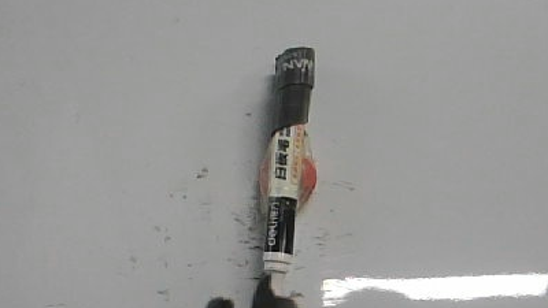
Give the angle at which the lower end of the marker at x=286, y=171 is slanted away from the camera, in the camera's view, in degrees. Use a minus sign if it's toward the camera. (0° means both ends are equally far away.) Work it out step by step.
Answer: Ends: lower x=275, y=293; upper x=298, y=47
Axis, upper to lower (right, down, forward): x=-0.09, y=0.98, z=-0.19
Result: -10
